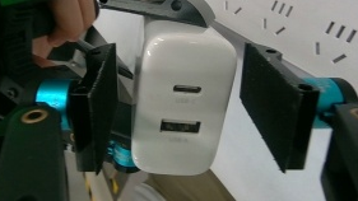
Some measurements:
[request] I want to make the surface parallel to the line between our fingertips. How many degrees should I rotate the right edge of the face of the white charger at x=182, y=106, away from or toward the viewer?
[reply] Turn it 7 degrees away from the viewer.
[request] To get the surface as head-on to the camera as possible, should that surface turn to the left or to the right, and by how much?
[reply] 0 degrees.
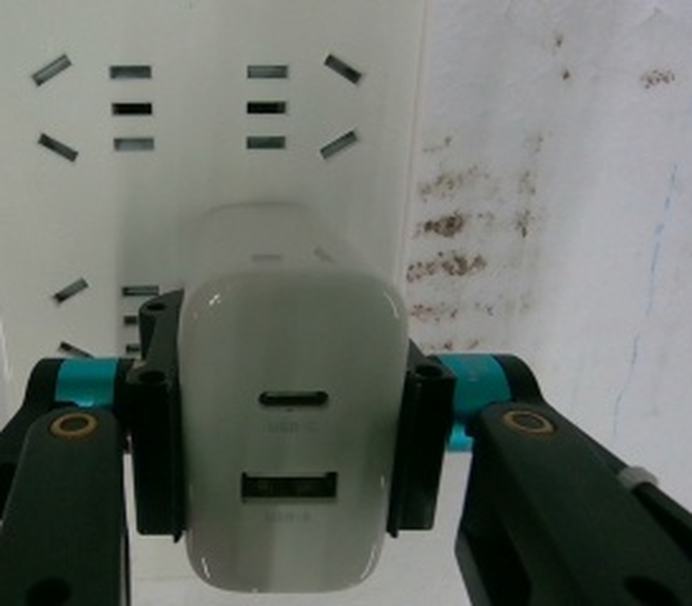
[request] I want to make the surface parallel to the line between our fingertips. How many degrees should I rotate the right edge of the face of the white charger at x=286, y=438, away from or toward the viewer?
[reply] Turn it 2 degrees toward the viewer.
